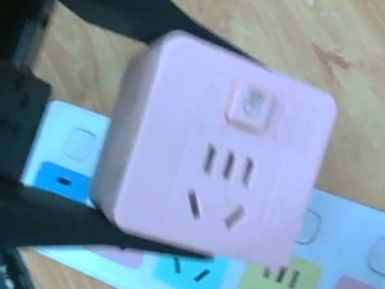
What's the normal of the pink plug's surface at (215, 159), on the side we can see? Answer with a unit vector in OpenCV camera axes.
x=0.23, y=0.03, z=-0.97
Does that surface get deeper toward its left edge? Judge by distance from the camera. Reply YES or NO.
NO
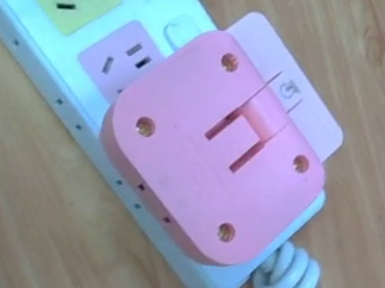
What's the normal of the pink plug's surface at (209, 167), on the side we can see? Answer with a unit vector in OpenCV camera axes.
x=0.38, y=-0.20, z=-0.90
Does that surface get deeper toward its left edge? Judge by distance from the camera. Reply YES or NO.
NO
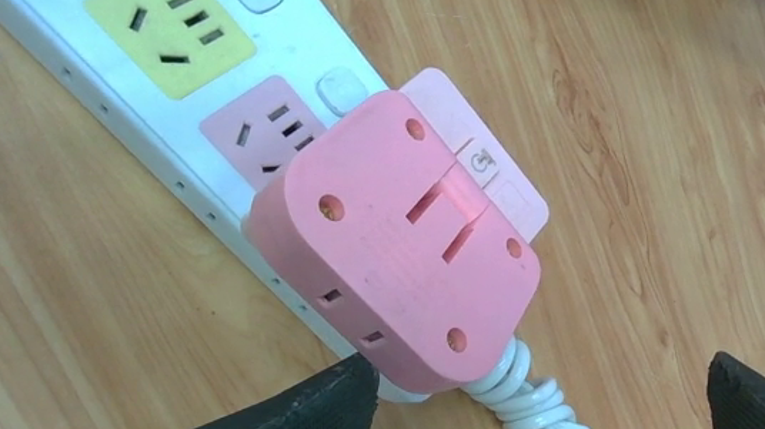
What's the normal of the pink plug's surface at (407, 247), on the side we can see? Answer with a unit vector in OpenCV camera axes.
x=0.53, y=-0.31, z=-0.79
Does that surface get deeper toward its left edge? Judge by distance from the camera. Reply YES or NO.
NO
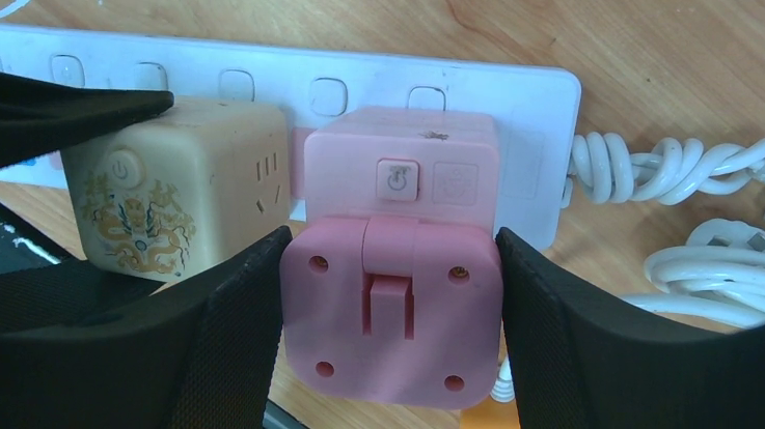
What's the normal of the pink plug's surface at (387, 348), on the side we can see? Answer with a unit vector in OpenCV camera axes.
x=-0.19, y=0.32, z=-0.93
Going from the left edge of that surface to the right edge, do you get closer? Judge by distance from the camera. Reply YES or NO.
YES
